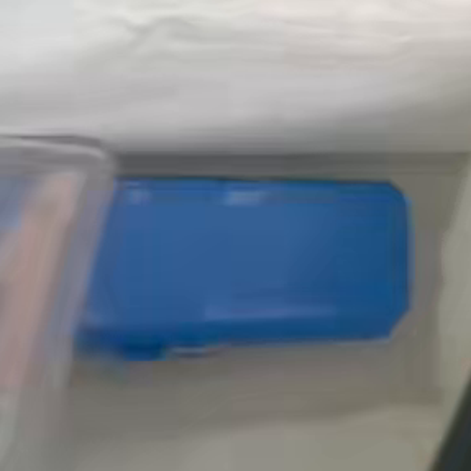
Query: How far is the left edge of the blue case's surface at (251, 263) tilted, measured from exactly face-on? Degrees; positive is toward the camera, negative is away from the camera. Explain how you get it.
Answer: Normal (right, down, forward): (0.22, -0.23, -0.95)
Result: 14
